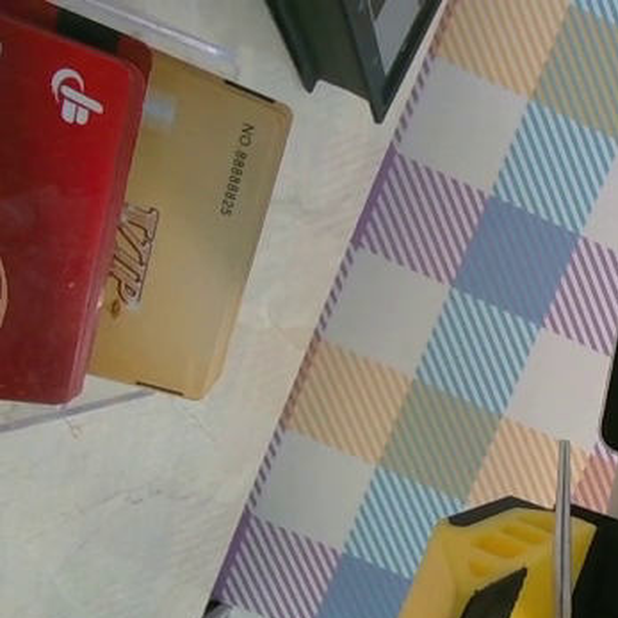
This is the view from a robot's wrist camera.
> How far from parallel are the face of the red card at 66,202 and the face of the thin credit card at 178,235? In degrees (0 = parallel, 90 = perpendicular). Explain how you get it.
Normal (right, down, forward): x=0.27, y=0.38, z=-0.89
Other normal: x=-0.02, y=0.30, z=-0.95
Result: 17°
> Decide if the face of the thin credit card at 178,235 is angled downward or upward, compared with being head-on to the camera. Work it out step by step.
Normal (right, down, forward): x=-0.02, y=0.30, z=-0.95
Result: Down
